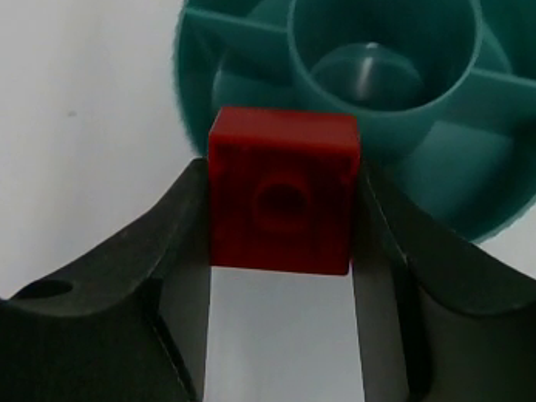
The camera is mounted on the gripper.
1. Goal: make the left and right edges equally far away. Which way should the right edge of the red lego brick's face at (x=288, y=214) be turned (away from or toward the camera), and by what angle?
Turn it 1 degree away from the camera
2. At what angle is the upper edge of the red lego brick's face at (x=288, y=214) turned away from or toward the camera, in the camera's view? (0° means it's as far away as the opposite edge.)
32 degrees toward
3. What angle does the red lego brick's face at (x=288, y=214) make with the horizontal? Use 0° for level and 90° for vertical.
38 degrees
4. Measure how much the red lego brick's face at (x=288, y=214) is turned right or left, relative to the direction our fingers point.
1 degree left
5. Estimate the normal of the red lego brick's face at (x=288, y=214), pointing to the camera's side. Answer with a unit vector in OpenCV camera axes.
[-0.04, 0.52, -0.85]
